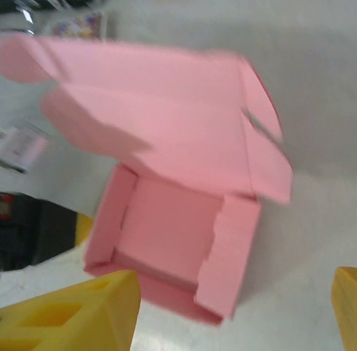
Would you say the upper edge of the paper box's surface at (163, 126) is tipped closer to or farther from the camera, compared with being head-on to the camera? Closer.
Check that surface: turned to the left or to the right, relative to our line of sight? Left.
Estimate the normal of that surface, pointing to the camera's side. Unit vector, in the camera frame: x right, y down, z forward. x=-0.36, y=0.85, z=-0.39
